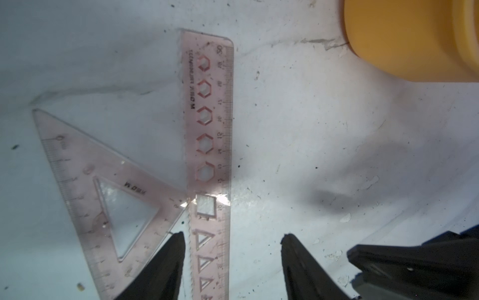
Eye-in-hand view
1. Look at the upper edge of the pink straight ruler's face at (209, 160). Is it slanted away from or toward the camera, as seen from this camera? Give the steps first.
Normal (right, down, forward): (0.39, 0.24, -0.89)
Result: Toward
